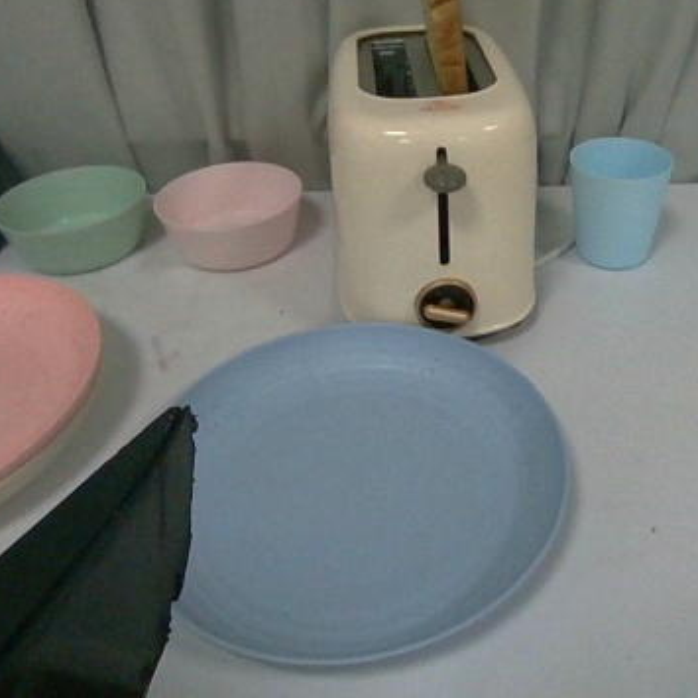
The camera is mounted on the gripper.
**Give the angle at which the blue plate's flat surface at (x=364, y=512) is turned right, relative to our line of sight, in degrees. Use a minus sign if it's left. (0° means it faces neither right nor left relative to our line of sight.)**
-5

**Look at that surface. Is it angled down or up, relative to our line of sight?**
Up.

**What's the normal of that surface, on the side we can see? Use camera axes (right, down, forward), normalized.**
x=-0.07, y=-0.78, z=-0.62

